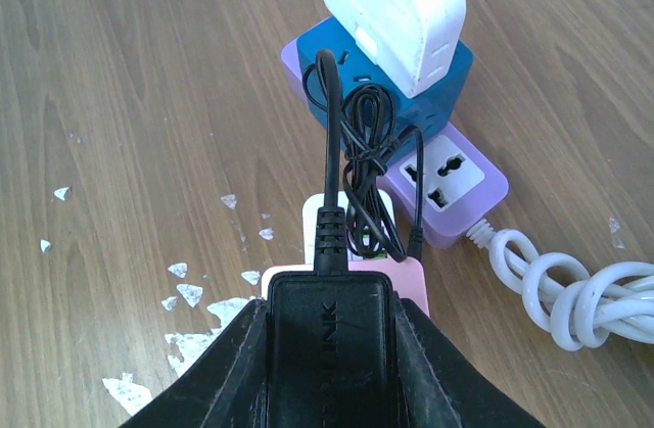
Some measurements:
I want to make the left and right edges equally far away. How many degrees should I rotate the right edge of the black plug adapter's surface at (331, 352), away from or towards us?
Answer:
turn it away from us by 5 degrees
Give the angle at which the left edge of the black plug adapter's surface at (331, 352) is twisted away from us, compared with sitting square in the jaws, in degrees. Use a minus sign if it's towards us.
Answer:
5
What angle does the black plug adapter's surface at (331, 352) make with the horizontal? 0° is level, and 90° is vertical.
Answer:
4 degrees
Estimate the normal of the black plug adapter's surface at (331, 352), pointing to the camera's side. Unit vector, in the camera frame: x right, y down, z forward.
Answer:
(-0.10, -0.21, -0.97)
